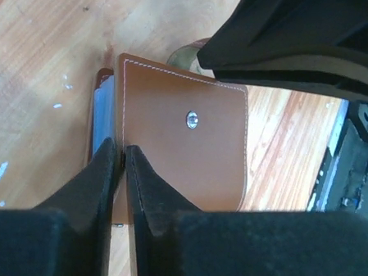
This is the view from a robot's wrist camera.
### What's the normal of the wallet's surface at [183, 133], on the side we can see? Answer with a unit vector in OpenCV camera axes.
(0.73, -0.03, -0.69)

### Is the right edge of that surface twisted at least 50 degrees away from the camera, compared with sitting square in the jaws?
nope

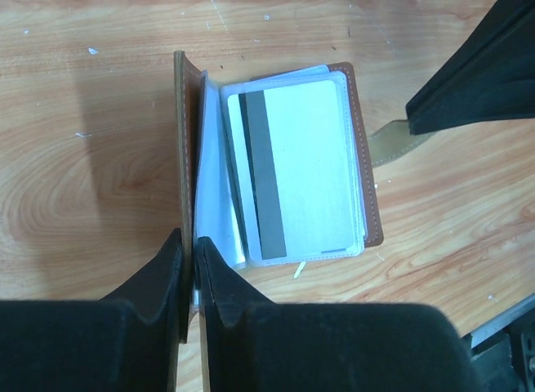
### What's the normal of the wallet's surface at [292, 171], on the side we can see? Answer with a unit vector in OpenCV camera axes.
(0.15, 0.05, -0.99)

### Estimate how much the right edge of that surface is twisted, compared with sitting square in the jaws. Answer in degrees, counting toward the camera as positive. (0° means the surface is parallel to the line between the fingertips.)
2

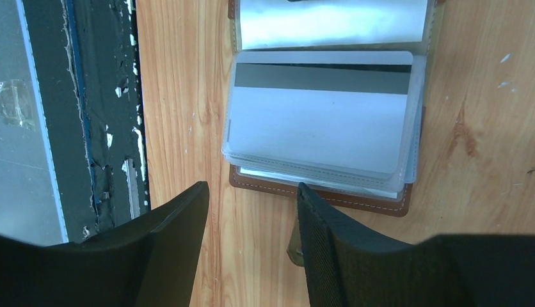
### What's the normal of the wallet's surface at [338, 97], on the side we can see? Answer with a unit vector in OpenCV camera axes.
(-0.37, 0.24, -0.90)

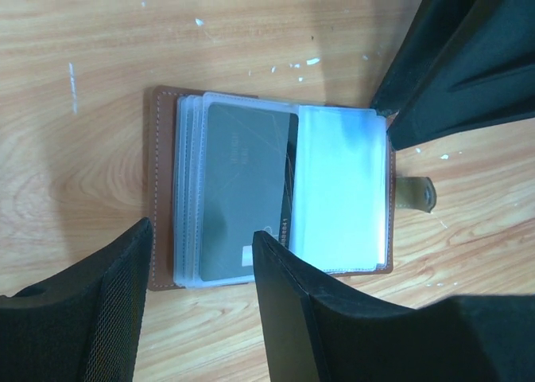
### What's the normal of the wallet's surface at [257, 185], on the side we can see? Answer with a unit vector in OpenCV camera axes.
(0.54, 0.10, -0.84)

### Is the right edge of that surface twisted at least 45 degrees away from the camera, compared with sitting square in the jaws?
nope

